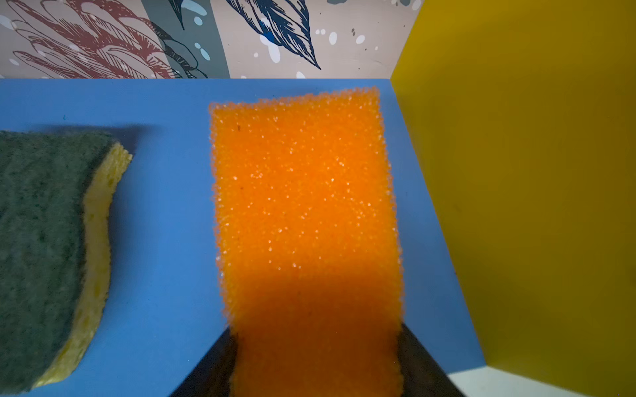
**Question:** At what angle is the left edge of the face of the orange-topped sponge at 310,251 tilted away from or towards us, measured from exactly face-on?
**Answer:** away from us by 2°

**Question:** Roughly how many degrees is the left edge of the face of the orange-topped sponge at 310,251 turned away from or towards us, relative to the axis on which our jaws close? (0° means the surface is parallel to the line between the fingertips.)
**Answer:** away from us by 1°

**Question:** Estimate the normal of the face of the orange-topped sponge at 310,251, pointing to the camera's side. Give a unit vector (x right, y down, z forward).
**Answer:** x=0.00, y=-0.13, z=-0.99

